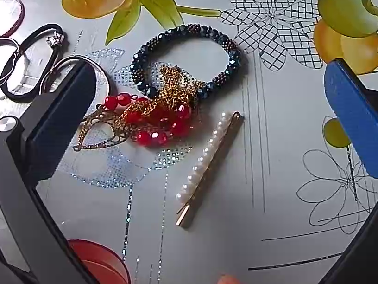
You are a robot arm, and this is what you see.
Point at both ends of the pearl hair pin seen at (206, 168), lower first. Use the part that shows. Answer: (175, 225) and (234, 110)
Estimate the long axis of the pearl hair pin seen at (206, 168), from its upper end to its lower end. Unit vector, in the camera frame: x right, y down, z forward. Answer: (-0.45, 0.86, -0.25)
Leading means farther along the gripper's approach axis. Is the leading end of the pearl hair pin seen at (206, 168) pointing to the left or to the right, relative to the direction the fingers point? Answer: Right.
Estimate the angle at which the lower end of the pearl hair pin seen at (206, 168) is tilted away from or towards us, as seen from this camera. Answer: 12 degrees towards.
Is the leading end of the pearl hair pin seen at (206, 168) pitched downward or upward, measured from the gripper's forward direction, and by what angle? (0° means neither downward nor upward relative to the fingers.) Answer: 26 degrees up.
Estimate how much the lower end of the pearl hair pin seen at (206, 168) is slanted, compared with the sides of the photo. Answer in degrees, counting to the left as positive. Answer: 27
